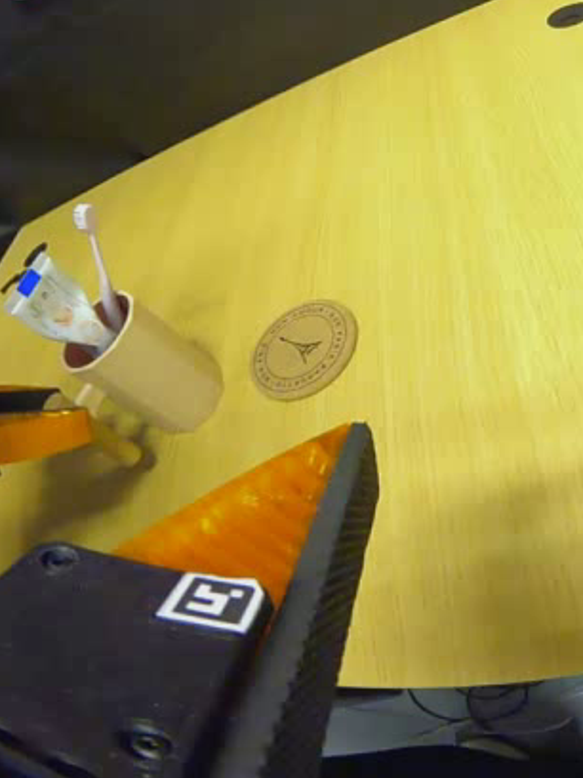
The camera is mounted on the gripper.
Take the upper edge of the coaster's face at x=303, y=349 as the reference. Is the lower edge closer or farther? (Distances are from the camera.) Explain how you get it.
Normal (right, down, forward): (-0.59, -0.46, -0.66)
Result: closer
